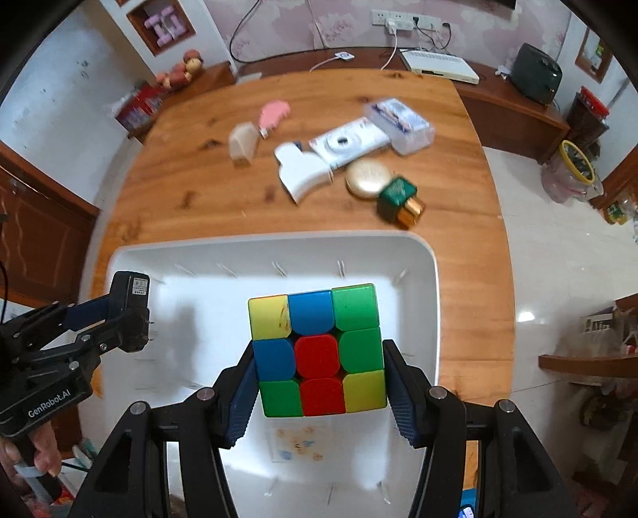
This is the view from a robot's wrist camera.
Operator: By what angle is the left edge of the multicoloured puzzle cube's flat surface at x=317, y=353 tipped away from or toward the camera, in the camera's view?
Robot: 6° away from the camera
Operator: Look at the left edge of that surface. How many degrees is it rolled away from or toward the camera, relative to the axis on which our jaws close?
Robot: 4° away from the camera
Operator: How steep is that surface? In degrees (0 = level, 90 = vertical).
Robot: 12°
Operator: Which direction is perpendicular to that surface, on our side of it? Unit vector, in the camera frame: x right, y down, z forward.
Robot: [-0.09, -0.13, -0.99]
